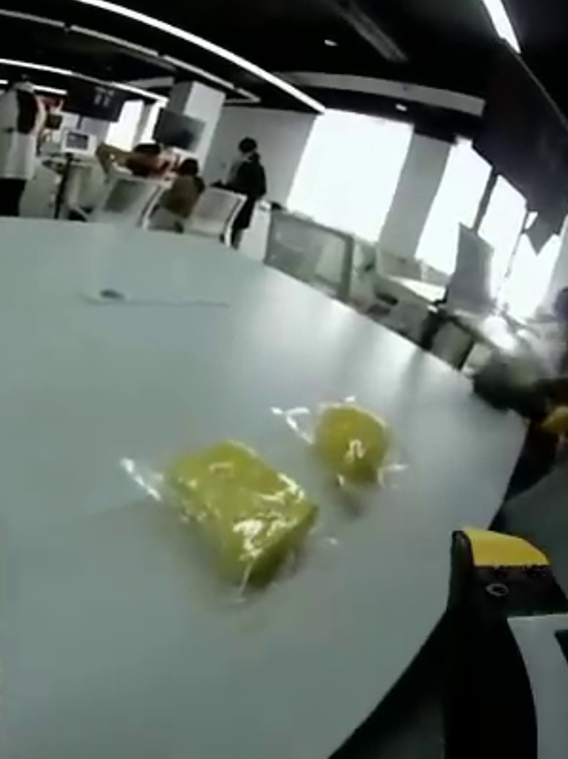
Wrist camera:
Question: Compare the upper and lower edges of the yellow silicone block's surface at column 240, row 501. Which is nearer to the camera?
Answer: the lower edge

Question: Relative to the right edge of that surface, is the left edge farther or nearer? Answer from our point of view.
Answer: nearer

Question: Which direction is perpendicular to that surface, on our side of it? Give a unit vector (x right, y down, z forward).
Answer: x=0.34, y=-0.82, z=-0.46

